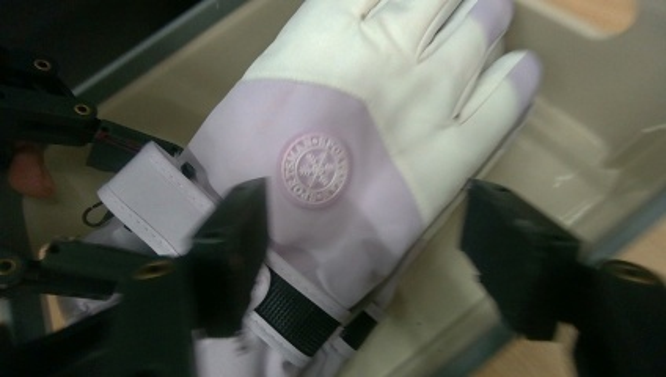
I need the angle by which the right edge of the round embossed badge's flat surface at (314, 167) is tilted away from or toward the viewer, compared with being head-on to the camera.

Away by 3°.

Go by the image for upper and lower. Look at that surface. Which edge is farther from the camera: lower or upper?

Upper.

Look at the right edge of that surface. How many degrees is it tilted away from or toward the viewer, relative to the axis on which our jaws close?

Away by 5°.

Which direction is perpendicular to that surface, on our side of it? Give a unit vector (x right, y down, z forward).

x=0.10, y=-0.09, z=-0.99

